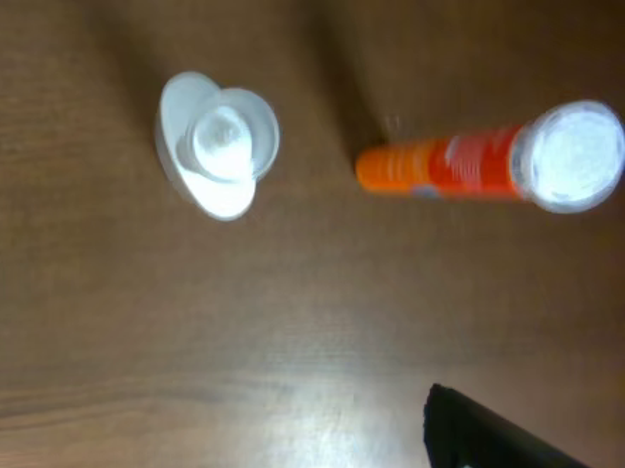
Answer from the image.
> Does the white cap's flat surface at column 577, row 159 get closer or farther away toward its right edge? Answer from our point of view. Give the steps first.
Normal (right, down, forward): (0.34, 0.14, -0.93)
Result: Farther away.
